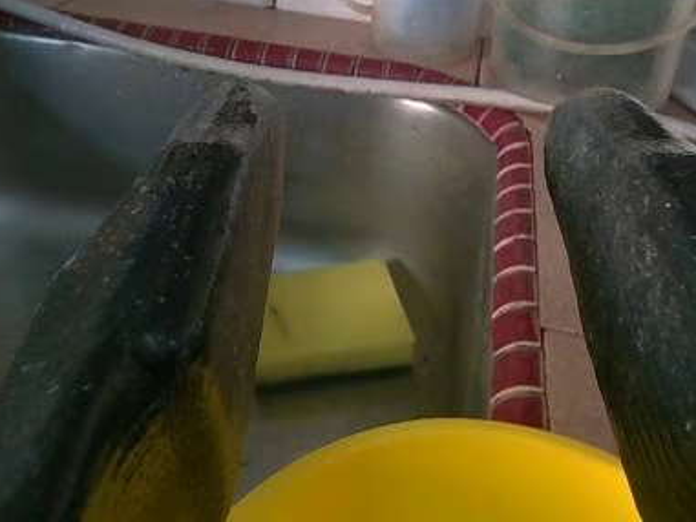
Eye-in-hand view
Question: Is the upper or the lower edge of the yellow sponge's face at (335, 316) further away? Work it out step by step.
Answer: Normal (right, down, forward): (0.04, -0.70, -0.72)
Result: Upper.

